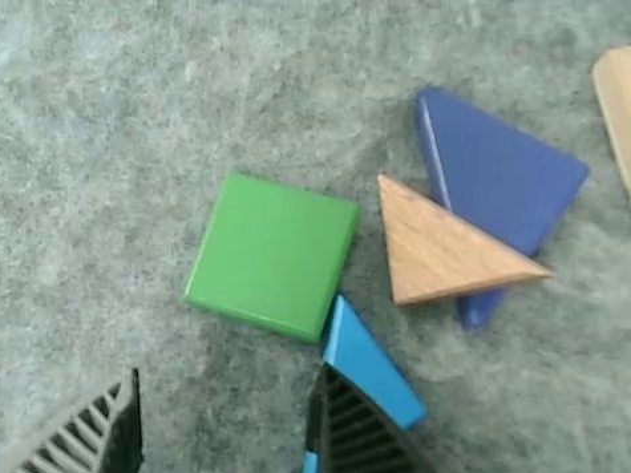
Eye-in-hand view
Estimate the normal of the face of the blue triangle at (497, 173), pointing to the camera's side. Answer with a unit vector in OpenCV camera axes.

(0.09, -0.29, -0.95)

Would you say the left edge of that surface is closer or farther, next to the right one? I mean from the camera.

Closer

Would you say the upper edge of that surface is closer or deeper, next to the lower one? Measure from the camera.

Deeper

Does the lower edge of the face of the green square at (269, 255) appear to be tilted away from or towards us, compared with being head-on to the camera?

Towards

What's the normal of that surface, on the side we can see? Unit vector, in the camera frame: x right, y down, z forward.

(0.08, -0.29, -0.96)

